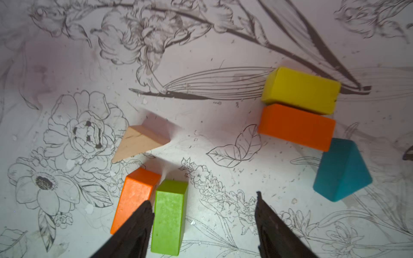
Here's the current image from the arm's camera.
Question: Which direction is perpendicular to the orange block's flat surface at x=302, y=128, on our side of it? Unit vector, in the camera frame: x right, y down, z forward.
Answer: (-0.01, 0.05, -1.00)

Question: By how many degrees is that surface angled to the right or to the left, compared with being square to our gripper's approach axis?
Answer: To the left by 2 degrees.

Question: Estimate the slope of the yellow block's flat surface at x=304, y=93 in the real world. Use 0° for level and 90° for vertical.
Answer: 2 degrees.

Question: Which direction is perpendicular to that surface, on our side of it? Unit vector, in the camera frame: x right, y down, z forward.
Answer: (-0.02, 0.07, -1.00)

